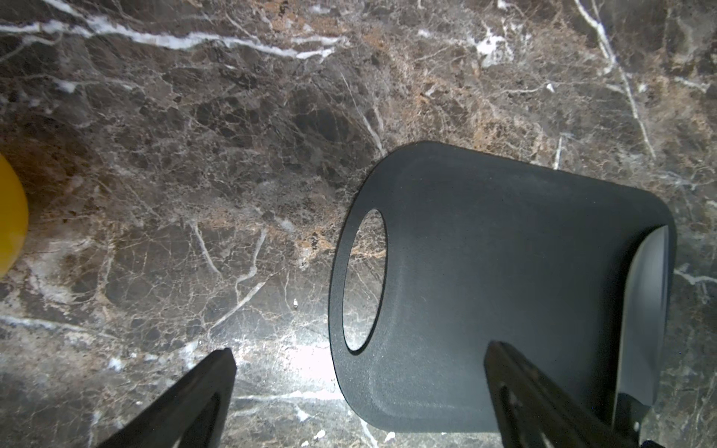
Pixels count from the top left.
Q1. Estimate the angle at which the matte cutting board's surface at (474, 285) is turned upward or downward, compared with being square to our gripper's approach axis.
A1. 26 degrees up.

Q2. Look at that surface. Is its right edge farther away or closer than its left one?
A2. Farther away.

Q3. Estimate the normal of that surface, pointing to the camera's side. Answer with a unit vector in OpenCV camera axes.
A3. (0.20, 0.04, -0.98)

